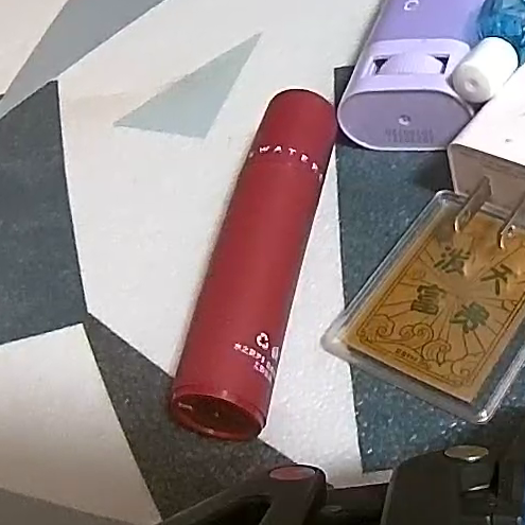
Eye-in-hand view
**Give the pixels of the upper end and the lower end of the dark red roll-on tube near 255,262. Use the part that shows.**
311,91 and 211,436

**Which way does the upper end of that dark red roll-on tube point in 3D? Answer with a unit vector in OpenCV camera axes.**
[0.25, -0.82, 0.52]

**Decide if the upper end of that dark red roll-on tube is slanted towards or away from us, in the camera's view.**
away

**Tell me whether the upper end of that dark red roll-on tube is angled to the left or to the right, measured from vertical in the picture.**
right

